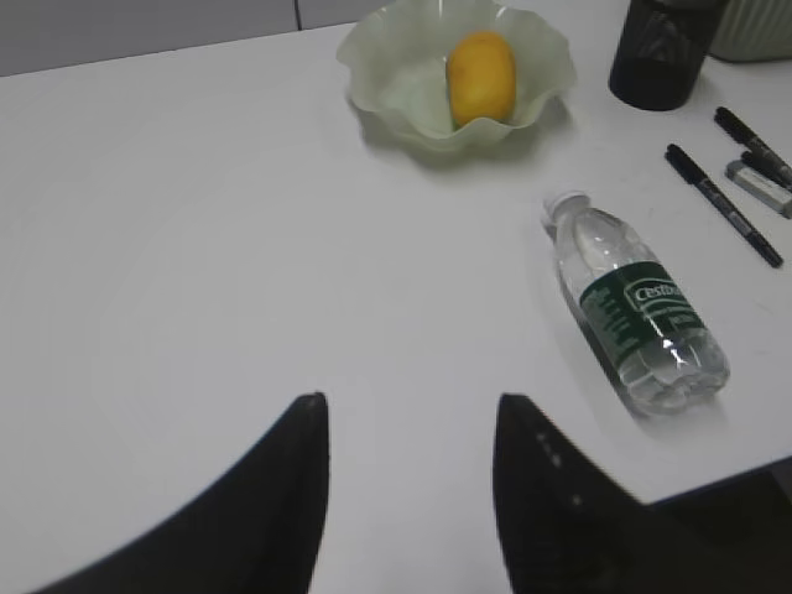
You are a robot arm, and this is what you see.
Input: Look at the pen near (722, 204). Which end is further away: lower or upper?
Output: Upper.
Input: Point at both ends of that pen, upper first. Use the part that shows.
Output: (667, 146) and (780, 265)
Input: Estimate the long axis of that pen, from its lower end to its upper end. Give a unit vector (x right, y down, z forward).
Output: x=-0.31, y=-0.76, z=0.58
